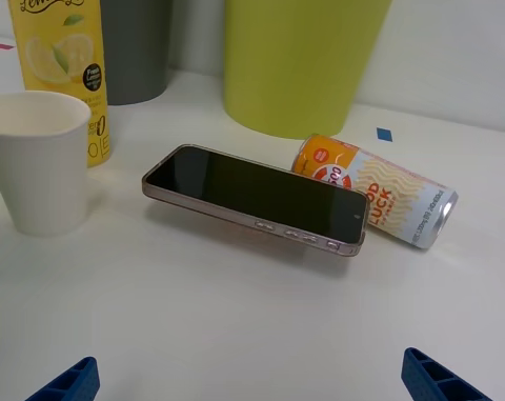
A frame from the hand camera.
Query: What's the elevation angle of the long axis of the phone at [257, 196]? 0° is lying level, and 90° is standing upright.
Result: 0°
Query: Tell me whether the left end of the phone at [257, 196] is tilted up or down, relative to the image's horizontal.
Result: Up
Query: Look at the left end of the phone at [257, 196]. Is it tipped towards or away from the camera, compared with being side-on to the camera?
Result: Away from the camera
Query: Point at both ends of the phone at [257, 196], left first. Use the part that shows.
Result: [147, 161] and [366, 230]
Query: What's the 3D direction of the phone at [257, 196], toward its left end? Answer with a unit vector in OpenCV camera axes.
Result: (-0.93, -0.30, 0.21)
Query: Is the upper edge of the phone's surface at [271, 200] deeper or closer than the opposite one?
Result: Deeper
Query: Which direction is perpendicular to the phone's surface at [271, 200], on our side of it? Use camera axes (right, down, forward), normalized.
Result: (0.14, -0.83, -0.54)
